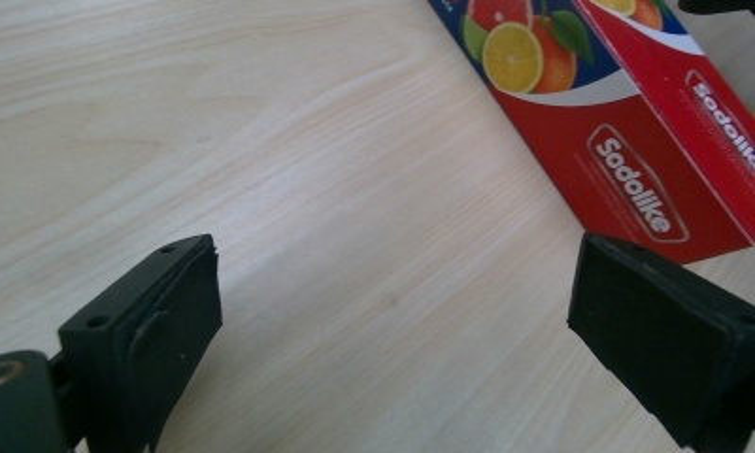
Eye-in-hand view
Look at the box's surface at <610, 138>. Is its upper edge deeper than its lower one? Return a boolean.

false

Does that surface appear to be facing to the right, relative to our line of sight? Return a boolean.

false

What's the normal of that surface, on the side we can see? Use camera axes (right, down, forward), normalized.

x=-0.71, y=0.39, z=-0.59

